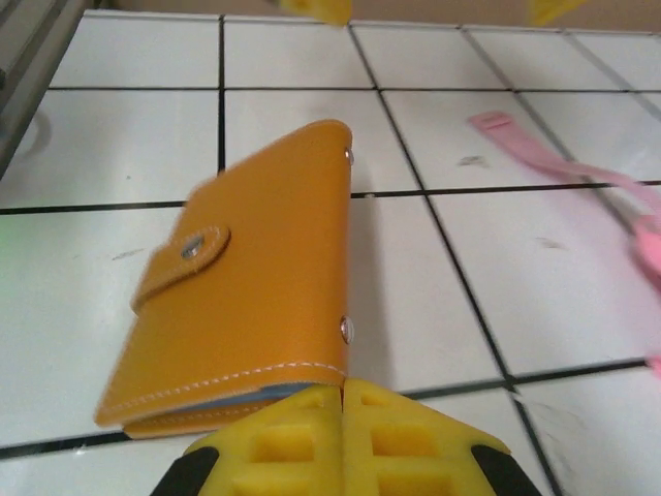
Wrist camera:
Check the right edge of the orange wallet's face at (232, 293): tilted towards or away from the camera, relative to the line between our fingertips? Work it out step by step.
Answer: Normal (right, down, forward): (-0.46, -0.61, -0.64)
Line between the fingertips: (1.00, -0.02, -0.01)
Result: towards
